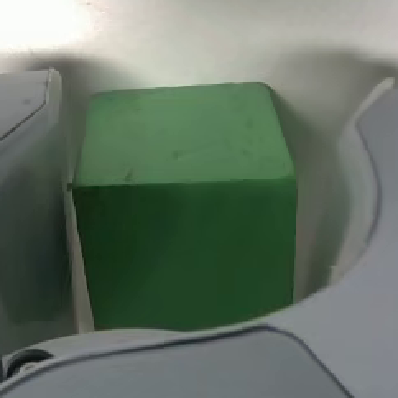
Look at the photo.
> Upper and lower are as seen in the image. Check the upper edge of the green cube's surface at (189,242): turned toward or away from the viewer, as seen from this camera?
Toward the viewer.
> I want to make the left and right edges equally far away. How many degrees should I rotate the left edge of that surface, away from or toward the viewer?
Turn it 3 degrees away from the viewer.
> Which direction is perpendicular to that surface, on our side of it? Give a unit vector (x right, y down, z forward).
(0.06, 0.52, -0.85)
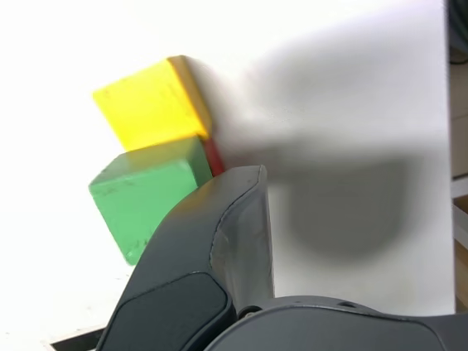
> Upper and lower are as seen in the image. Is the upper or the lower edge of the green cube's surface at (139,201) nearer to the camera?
The upper edge.
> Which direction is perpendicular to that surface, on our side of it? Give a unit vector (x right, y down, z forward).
(-0.06, 0.36, -0.93)
